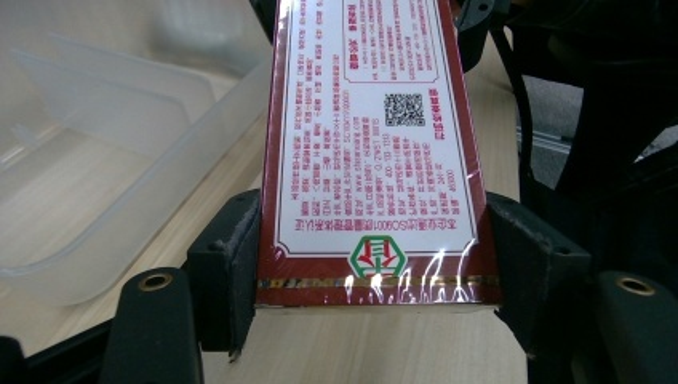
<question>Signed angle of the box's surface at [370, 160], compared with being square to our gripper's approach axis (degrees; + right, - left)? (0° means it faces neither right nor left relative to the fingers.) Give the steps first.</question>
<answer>Normal (right, down, forward): [0.01, -0.36, -0.93]
Fingers: [0.00, -0.30, 0.95]
Result: 1</answer>
